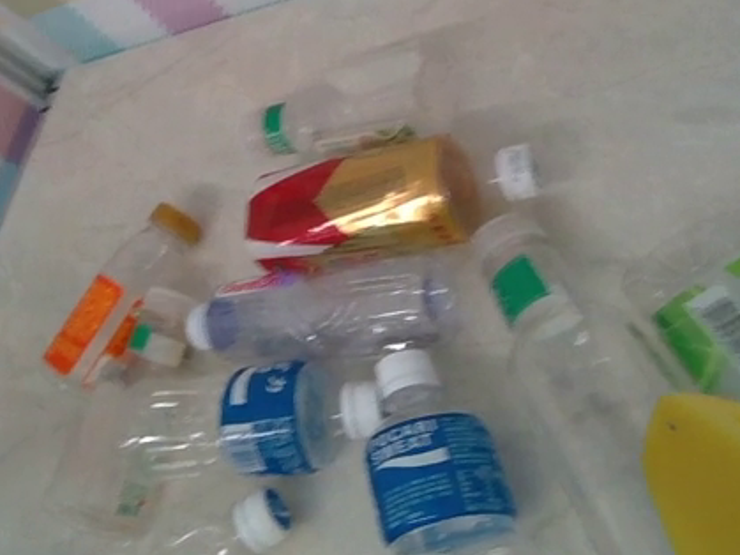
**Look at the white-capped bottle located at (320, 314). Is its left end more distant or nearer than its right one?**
More distant

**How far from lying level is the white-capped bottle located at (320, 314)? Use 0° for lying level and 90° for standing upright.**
1 degree

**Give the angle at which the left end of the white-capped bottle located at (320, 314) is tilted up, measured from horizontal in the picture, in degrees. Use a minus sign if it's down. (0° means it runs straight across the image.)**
-7

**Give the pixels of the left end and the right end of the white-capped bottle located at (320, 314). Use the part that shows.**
(187, 330) and (454, 298)

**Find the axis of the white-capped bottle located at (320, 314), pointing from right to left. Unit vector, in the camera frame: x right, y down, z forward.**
x=-0.86, y=0.13, z=0.48

